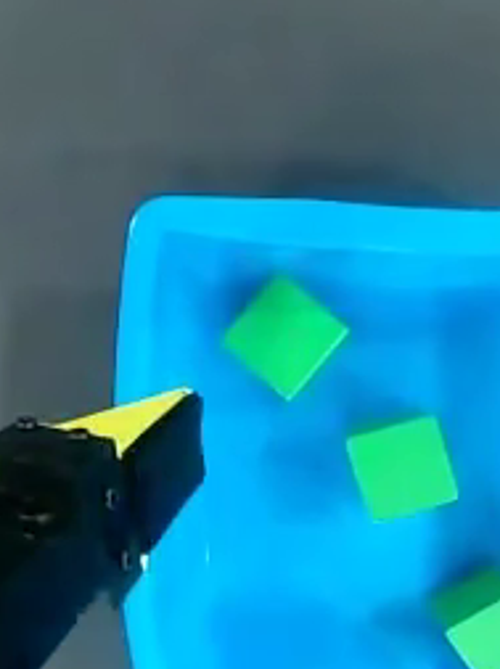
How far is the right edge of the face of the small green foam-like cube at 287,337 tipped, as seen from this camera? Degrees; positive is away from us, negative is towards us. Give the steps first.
Normal (right, down, forward): (-0.19, -0.07, -0.98)
Result: -7
